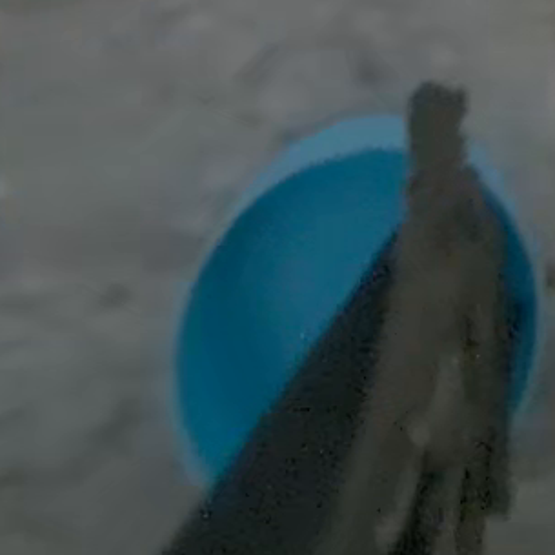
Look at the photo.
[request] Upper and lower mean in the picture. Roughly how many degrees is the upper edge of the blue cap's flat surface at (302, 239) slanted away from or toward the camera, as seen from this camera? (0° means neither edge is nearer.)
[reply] Toward the camera by 25 degrees.
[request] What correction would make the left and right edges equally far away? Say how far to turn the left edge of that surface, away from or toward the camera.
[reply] Turn it toward the camera by 7 degrees.
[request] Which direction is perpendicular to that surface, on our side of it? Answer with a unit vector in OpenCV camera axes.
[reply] x=-0.12, y=0.43, z=-0.89
